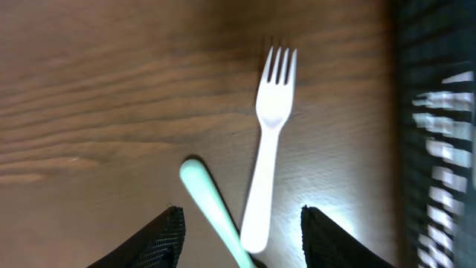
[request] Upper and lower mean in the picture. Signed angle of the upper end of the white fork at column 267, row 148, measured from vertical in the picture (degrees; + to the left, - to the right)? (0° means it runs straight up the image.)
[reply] -8
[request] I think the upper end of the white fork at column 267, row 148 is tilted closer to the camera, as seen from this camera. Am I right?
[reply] yep
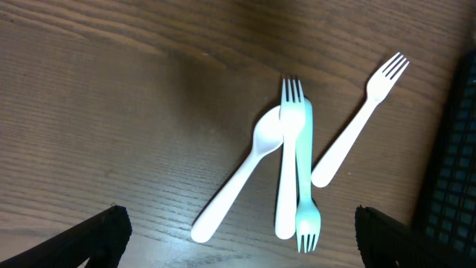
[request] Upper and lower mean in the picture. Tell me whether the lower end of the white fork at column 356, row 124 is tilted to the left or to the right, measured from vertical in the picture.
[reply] left
